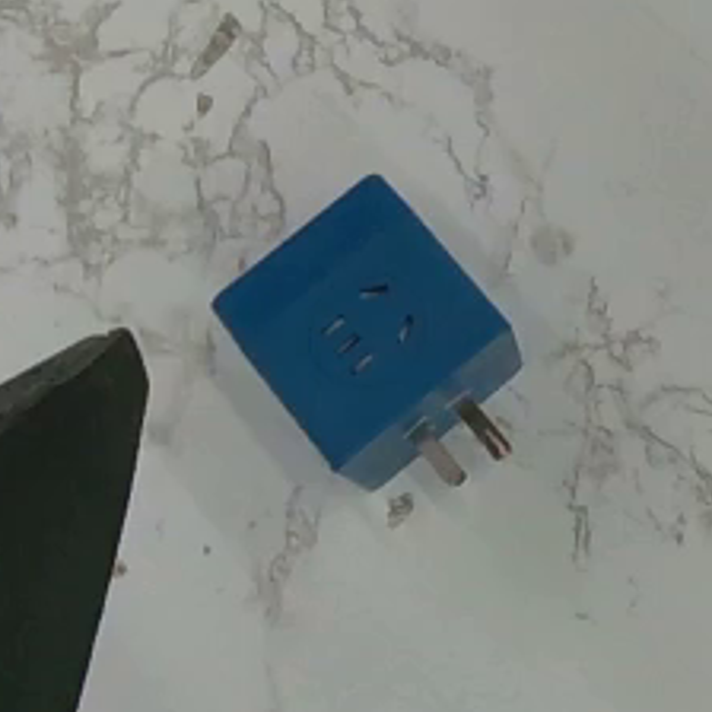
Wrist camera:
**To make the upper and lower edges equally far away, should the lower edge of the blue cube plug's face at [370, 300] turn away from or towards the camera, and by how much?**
turn it 14 degrees away from the camera

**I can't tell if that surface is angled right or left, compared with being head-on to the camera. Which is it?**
left

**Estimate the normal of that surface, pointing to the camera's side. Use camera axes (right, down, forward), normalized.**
(-0.20, -0.19, -0.96)

